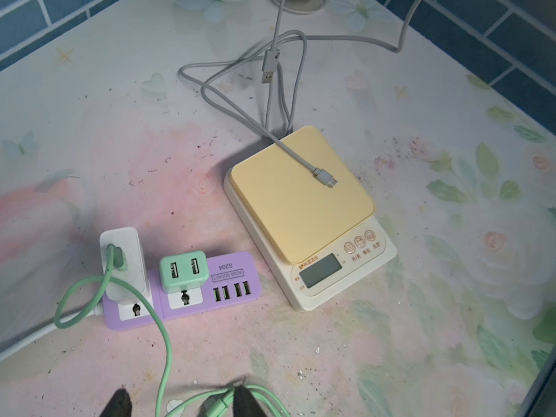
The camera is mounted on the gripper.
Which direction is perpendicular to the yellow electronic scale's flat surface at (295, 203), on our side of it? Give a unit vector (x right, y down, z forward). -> x=0.37, y=-0.37, z=-0.85
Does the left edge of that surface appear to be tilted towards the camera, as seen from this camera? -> yes
